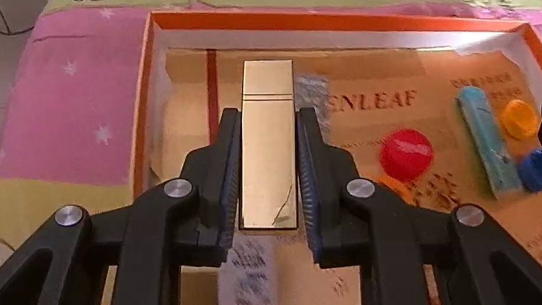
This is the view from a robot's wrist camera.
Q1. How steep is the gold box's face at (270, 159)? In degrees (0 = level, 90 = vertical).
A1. 9 degrees.

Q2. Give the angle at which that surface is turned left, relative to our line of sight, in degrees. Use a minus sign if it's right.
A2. -2

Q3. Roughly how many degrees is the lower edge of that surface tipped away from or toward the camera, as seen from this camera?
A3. 17 degrees toward the camera.

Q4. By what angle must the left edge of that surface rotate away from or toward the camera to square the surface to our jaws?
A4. Turn it 1 degree away from the camera.

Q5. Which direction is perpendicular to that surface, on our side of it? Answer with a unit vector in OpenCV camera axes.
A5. (0.03, -0.31, -0.95)

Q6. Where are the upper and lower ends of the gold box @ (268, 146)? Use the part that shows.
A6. (264, 60) and (272, 230)

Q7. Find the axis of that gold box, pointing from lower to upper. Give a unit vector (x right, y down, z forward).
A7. (-0.05, -0.95, 0.32)

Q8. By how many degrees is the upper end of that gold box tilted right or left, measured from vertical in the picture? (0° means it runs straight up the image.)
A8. 3 degrees left.

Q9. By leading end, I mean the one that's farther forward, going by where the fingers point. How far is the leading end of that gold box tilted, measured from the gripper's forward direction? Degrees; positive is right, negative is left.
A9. -3

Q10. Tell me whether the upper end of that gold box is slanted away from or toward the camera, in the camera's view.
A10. Away from the camera.

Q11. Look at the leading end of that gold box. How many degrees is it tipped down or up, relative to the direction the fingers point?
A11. 36 degrees up.

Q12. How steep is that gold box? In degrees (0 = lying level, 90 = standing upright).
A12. 5 degrees.

